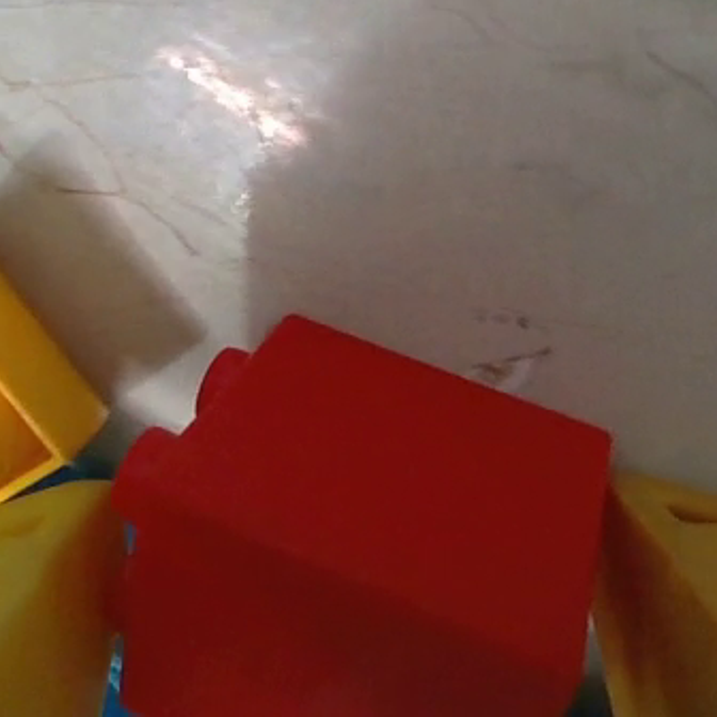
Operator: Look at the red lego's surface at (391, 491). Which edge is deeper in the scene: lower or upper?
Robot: upper
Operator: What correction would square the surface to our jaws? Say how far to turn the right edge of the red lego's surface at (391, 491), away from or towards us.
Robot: turn it 11° towards us
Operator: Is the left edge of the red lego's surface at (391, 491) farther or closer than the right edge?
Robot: closer
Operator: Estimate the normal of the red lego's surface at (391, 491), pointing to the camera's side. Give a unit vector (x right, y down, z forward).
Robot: [0.18, -0.74, -0.65]
